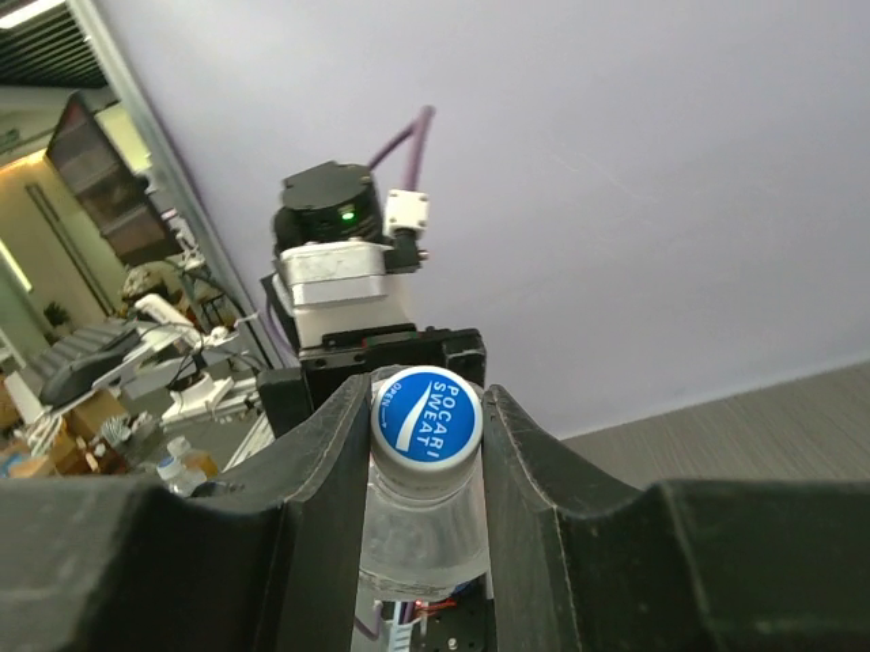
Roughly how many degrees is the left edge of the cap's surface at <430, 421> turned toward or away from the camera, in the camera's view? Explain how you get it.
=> Normal (right, down, forward): (0.10, -0.45, -0.89)
Result: toward the camera by 6°
